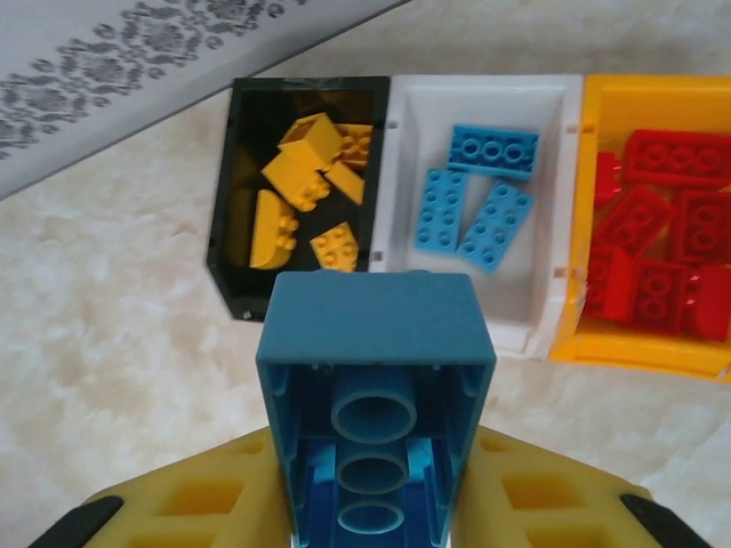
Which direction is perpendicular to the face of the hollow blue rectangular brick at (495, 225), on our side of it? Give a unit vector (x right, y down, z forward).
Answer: (-0.20, -0.02, -0.98)
